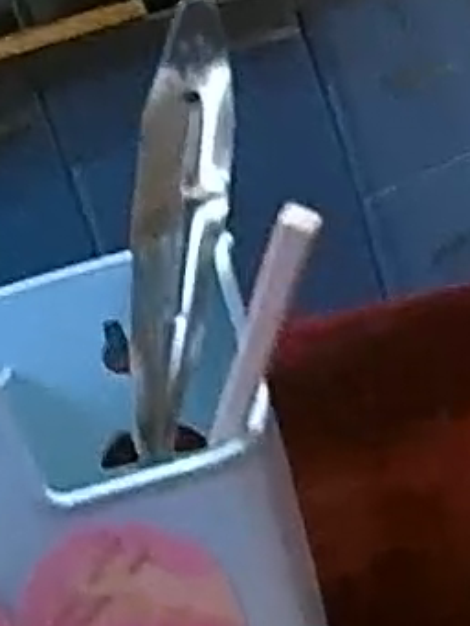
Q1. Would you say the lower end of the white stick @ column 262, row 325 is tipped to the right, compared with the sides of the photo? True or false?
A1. false

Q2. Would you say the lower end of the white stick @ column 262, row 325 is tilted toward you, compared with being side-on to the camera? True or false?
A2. false

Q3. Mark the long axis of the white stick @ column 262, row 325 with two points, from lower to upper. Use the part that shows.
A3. column 222, row 446 and column 302, row 206

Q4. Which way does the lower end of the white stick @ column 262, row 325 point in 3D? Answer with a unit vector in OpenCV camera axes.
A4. (-0.22, 0.74, 0.64)

